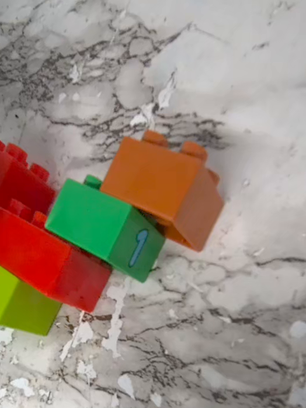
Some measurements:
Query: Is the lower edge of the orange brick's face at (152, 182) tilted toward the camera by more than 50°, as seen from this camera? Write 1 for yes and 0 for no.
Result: 0
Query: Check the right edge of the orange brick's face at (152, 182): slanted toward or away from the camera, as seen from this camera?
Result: Toward
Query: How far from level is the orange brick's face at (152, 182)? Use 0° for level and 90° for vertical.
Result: 5°
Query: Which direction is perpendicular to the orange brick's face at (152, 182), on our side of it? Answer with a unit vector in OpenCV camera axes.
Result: (-0.32, -0.36, -0.88)
